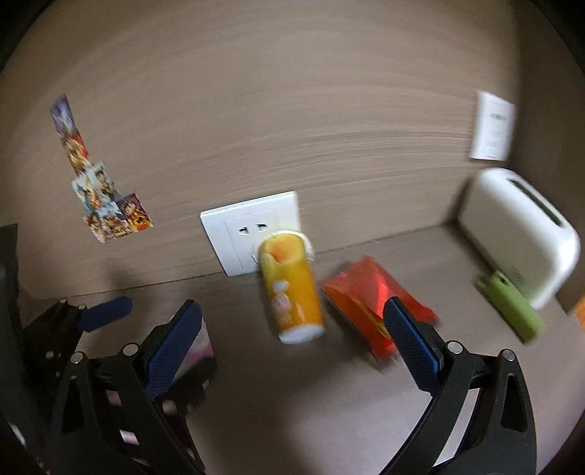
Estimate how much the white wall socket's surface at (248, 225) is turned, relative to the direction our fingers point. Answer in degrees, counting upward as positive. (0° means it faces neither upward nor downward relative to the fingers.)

-24

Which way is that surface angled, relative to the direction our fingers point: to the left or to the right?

Right

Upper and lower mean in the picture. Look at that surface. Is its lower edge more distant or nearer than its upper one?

More distant

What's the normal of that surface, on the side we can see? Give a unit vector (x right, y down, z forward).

x=0.18, y=0.60, z=-0.78

